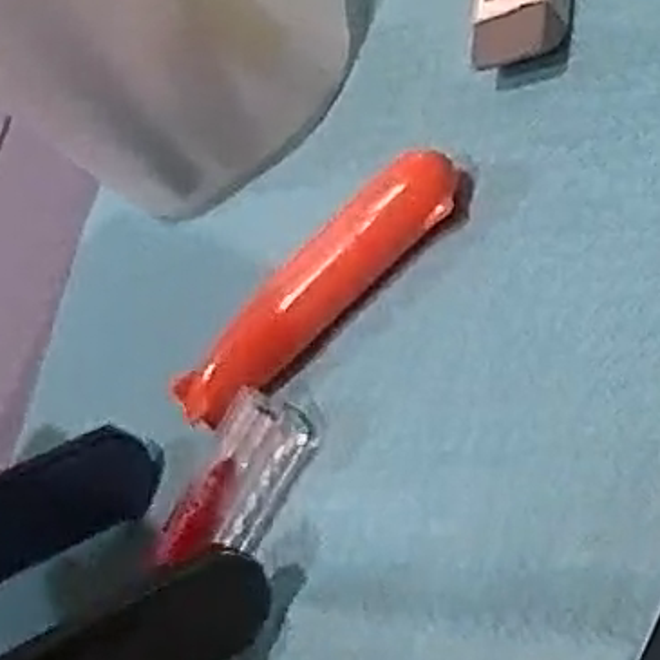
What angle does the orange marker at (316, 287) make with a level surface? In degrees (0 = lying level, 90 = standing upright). 1 deg.
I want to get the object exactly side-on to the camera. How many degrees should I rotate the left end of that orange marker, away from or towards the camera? Turn it 17 deg towards the camera.
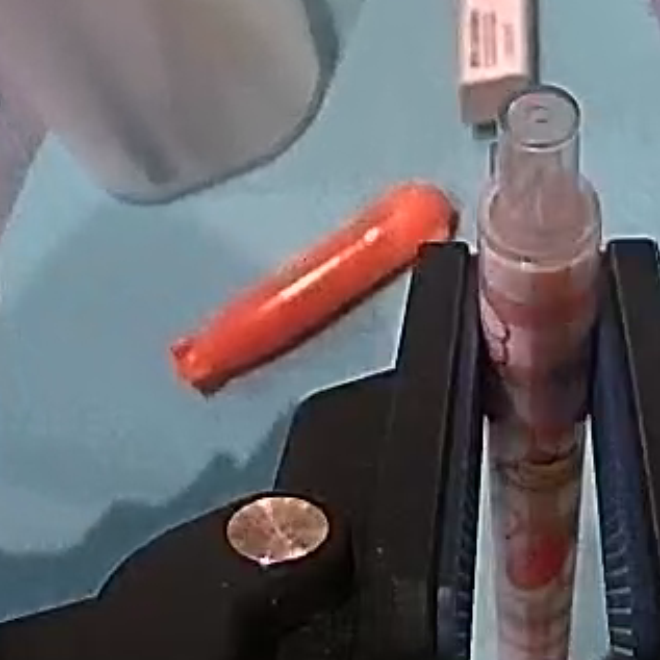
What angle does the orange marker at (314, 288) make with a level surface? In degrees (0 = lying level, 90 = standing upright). 2 deg.
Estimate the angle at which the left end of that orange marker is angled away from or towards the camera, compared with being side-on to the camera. 3 deg away.
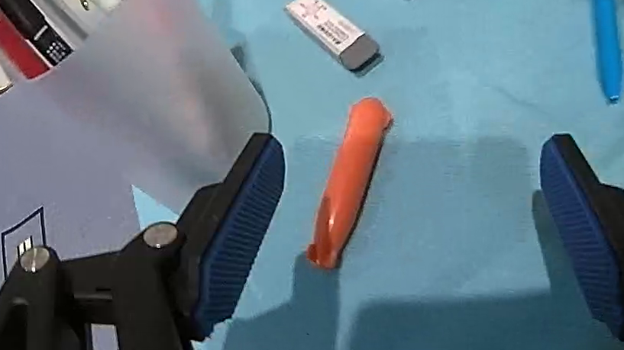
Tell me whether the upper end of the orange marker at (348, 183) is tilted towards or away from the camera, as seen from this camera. Away.
